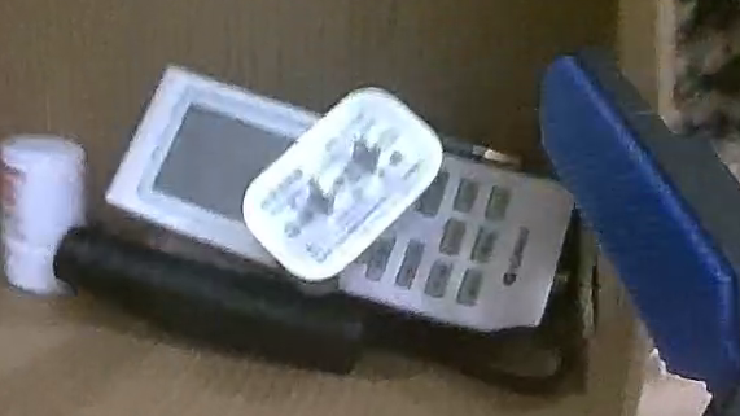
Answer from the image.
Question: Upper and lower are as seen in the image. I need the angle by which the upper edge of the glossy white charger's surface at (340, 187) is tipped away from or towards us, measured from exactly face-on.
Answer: 10 degrees away

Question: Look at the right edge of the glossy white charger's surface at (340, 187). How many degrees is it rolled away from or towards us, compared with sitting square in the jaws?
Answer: 10 degrees towards

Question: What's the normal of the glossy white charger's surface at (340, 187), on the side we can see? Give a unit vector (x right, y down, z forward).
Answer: [0.01, -0.15, -0.99]

